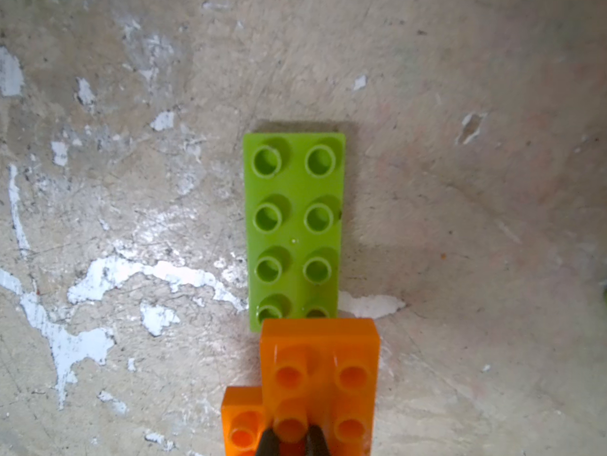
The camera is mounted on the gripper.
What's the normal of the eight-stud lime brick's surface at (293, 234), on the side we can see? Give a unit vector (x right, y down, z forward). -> (0.03, 0.19, -0.98)
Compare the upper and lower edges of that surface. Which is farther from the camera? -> the lower edge
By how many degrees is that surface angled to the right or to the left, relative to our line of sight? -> 0°
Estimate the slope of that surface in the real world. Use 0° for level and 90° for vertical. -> 3°
